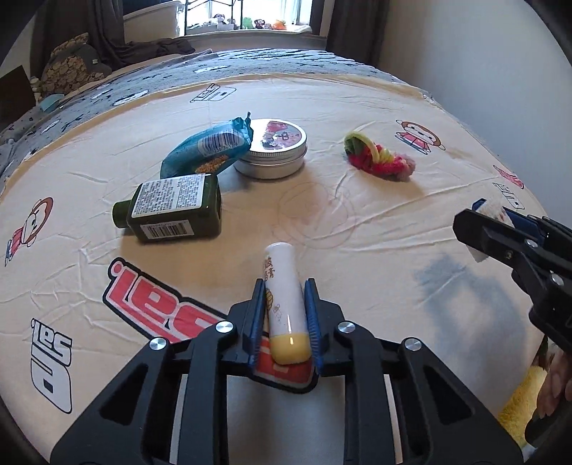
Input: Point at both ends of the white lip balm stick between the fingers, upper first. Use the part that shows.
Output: (277, 242) and (293, 364)
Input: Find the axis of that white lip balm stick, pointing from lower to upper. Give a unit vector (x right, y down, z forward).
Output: (-0.13, -0.81, 0.58)
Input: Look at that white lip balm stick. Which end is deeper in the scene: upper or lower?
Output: the upper end
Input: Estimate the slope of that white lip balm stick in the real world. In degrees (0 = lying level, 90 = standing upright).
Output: 1°
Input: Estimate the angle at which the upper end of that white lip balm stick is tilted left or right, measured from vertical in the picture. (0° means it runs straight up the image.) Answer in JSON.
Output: {"direction": "left", "degrees": 8}
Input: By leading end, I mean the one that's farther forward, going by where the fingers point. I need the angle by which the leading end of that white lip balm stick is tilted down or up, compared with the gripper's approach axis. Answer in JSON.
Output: {"direction": "up", "degrees": 39}
